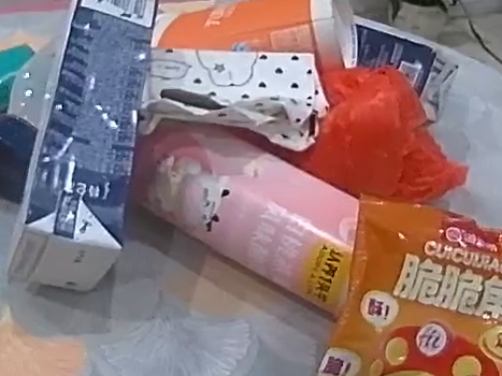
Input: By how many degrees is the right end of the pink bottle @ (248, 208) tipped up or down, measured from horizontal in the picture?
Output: 29 degrees down
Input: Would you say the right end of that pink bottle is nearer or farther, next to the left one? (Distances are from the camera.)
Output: nearer
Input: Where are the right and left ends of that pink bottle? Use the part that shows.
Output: (361, 268) and (138, 143)
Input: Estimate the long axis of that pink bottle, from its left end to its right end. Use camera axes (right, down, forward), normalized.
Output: (0.81, 0.45, -0.38)
